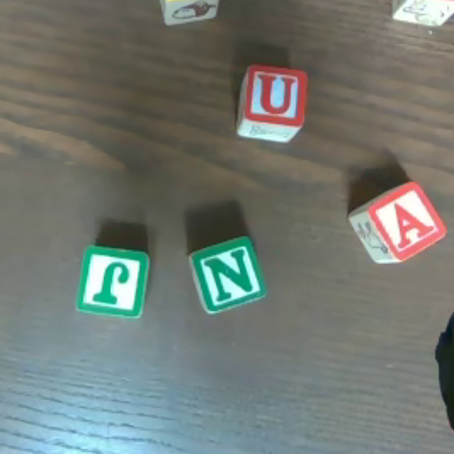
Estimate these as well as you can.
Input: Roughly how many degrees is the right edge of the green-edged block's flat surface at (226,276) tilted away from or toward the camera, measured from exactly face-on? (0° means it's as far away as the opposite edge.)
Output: Away from the camera by 6 deg.
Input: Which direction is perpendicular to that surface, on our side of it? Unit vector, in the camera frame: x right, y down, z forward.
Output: x=0.11, y=-0.10, z=-0.99
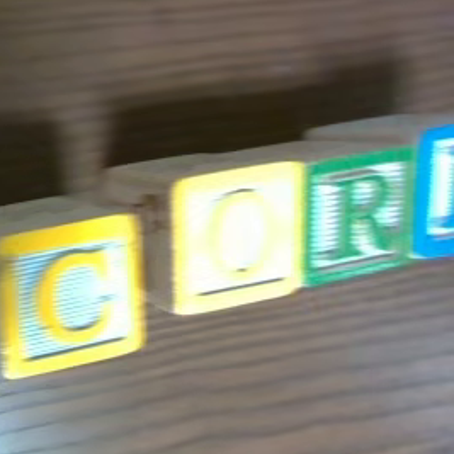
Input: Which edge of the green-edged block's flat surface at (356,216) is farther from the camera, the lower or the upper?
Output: The lower edge.
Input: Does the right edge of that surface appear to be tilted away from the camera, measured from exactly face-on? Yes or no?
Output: Yes.
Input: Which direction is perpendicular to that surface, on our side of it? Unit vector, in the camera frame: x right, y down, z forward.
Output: x=0.62, y=0.17, z=-0.76
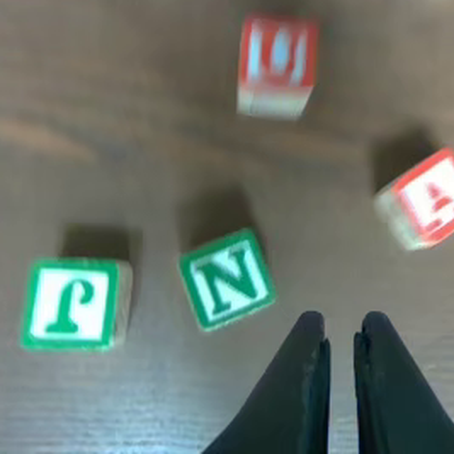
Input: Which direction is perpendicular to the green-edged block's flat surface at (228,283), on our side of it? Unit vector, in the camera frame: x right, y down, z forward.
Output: x=0.00, y=-0.11, z=-0.99
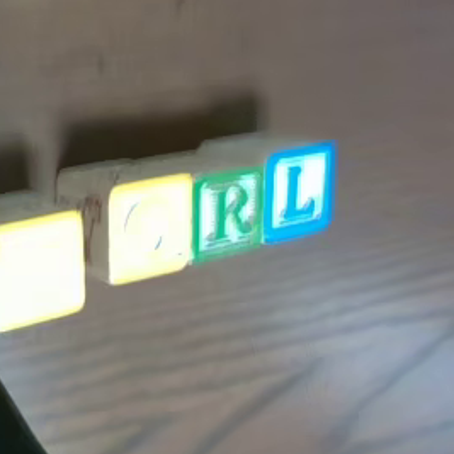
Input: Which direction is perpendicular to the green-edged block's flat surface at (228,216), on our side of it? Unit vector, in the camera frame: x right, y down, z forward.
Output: x=0.70, y=0.23, z=-0.68
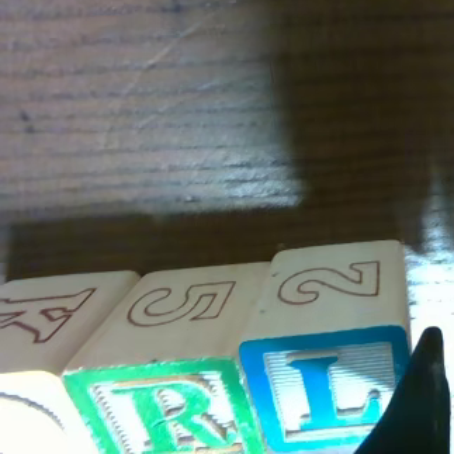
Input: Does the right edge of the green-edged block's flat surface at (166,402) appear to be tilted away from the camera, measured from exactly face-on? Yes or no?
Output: No.
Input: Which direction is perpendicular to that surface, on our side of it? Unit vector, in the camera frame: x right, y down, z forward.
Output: x=-0.31, y=0.44, z=-0.84
